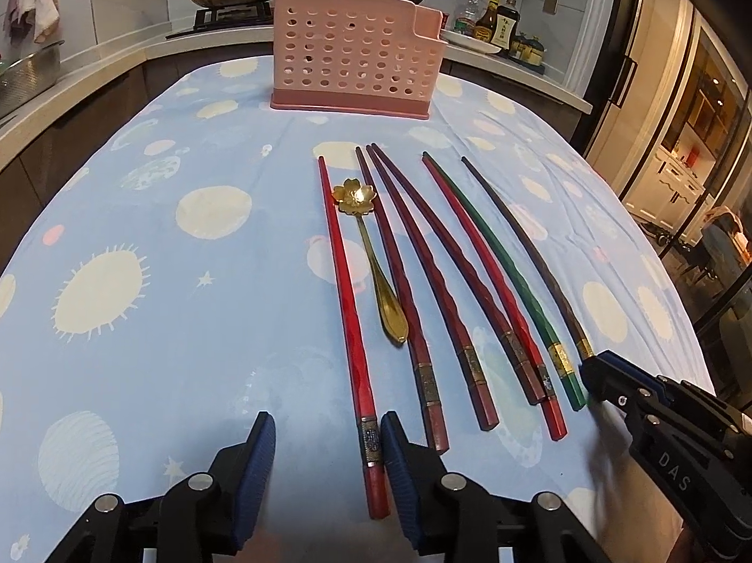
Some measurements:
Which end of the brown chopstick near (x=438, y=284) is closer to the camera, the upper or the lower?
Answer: lower
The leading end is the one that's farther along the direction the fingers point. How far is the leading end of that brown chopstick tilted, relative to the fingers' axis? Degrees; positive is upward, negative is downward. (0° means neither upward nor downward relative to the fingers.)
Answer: 43
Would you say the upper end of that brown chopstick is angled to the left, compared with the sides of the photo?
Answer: yes
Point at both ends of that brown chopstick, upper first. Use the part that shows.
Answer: (x=367, y=146) and (x=491, y=429)
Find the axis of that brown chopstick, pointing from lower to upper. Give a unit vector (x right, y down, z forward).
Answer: [-0.24, -0.76, 0.61]
